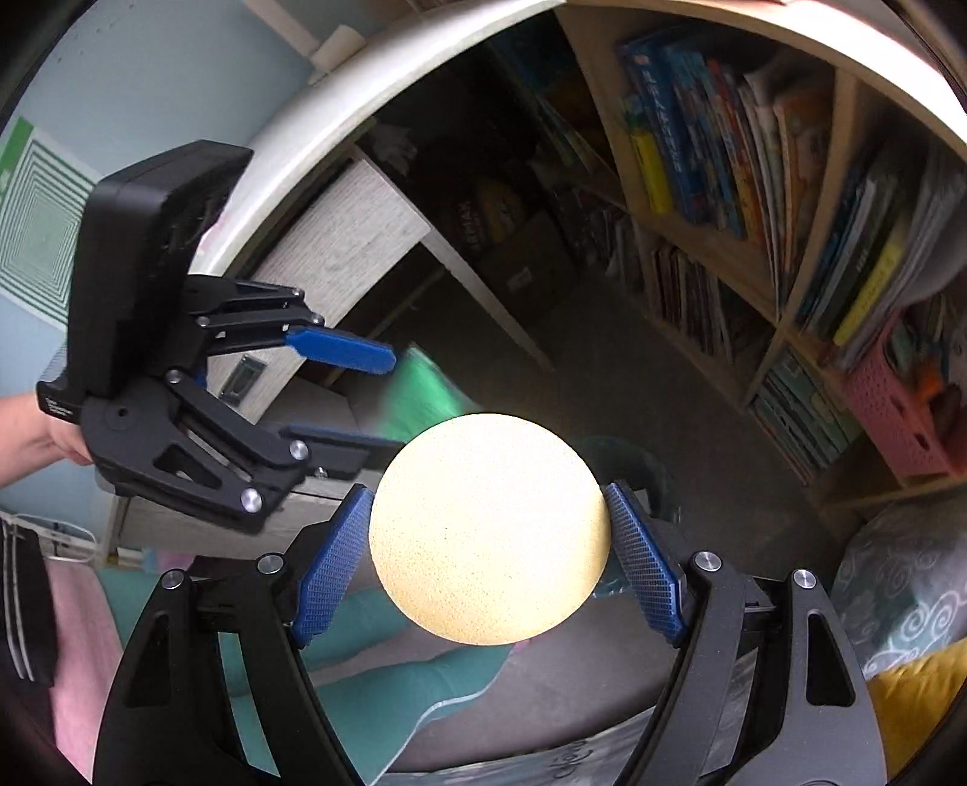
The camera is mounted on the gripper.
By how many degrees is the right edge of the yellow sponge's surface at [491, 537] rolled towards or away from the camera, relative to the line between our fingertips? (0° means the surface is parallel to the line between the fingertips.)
0°.
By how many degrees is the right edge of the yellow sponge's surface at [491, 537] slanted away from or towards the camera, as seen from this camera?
Away from the camera by 1°.
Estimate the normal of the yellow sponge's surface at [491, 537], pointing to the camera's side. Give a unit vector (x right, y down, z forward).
(-0.01, -0.49, -0.87)
